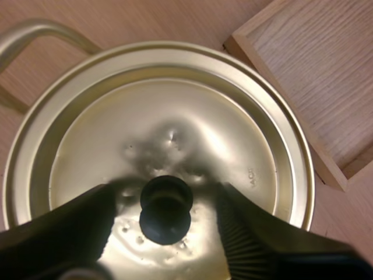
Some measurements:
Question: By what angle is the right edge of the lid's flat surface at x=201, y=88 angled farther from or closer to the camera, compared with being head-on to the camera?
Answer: 7 degrees farther from the camera

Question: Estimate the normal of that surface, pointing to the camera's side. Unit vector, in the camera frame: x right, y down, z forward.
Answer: (0.05, 0.13, -0.99)

